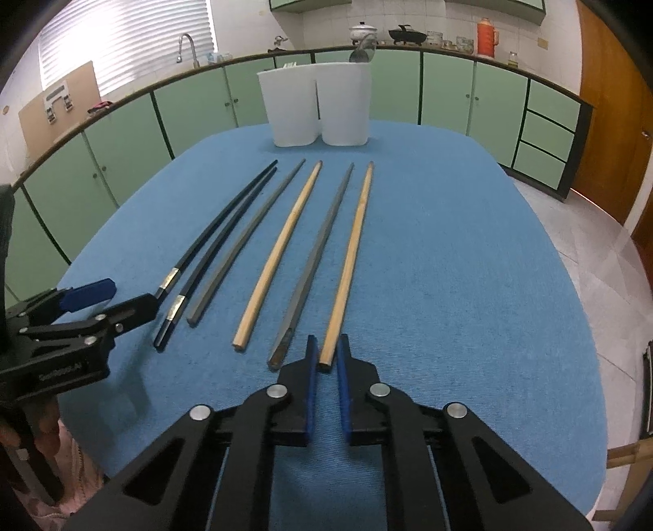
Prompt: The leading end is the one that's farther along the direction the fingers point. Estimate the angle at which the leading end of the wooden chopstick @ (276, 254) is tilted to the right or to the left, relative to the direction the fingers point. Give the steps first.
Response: Ends: upper (321, 161); lower (237, 351)
Axis, lower to upper (right, down, forward): x=0.18, y=-0.72, z=0.67
Fingers: x=0.00, y=-0.21, z=0.98
Result: right by 12 degrees

